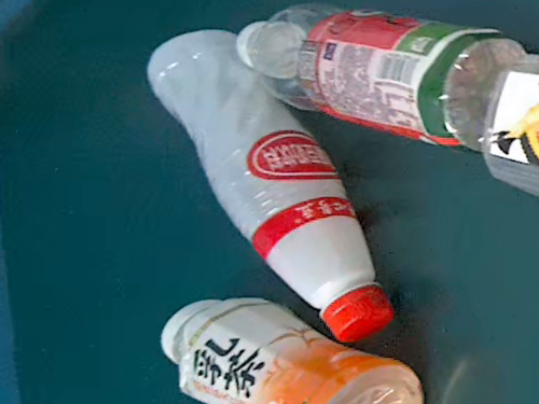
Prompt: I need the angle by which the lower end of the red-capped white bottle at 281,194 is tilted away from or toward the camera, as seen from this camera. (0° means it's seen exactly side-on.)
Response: toward by 29 degrees

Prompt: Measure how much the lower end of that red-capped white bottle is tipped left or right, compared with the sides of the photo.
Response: right by 33 degrees

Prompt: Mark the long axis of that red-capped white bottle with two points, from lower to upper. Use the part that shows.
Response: 372,334 and 178,36

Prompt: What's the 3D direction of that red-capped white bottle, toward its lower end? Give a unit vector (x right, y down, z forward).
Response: (0.41, 0.78, -0.47)

